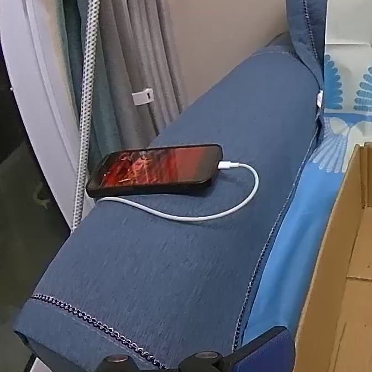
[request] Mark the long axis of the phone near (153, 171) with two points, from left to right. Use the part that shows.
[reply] (85, 176) and (223, 168)
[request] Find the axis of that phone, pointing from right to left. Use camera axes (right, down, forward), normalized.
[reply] (-0.94, 0.02, 0.34)
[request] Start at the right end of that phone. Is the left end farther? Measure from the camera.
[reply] Yes.
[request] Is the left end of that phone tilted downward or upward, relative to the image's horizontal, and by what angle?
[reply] Down by 3 degrees.
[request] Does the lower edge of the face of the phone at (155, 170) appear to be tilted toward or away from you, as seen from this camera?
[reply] Toward.
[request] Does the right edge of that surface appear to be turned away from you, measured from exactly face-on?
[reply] No.
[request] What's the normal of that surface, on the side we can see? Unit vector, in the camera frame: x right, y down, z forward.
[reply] (-0.23, -0.80, -0.56)
